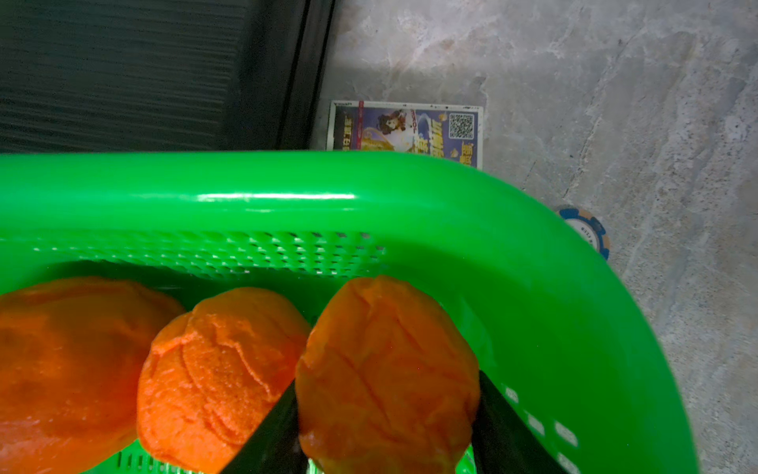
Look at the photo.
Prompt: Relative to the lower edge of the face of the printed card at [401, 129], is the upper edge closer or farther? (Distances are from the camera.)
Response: farther

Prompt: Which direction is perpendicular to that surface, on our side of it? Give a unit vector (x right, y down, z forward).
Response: [-0.01, -0.14, -0.99]

